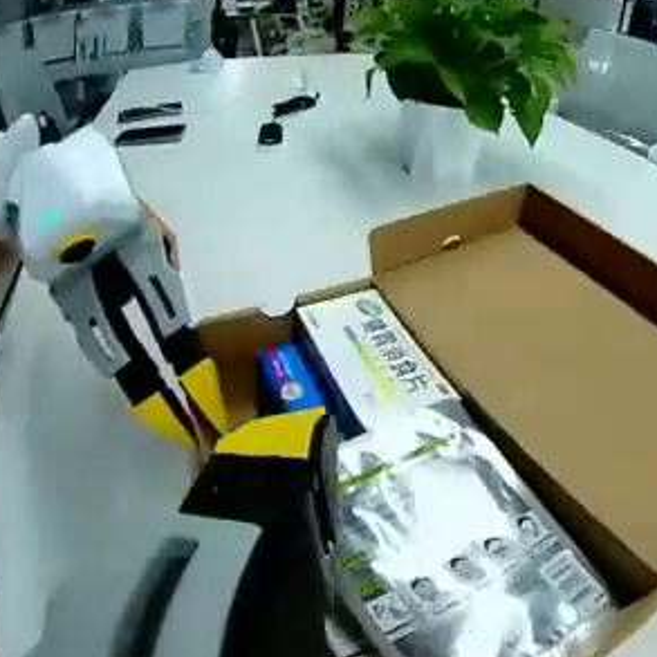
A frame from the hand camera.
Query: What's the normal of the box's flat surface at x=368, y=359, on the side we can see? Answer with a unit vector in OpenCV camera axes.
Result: (-0.03, -0.74, -0.67)
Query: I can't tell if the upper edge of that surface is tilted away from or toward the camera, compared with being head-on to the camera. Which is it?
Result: Away.
